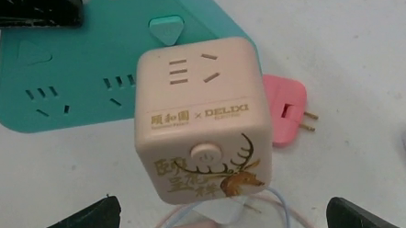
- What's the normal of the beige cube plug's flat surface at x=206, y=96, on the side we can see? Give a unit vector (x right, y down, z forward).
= x=-0.15, y=-0.64, z=-0.75
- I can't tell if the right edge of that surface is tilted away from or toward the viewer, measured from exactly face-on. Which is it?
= toward the viewer
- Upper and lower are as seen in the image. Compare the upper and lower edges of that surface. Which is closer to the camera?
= the lower edge
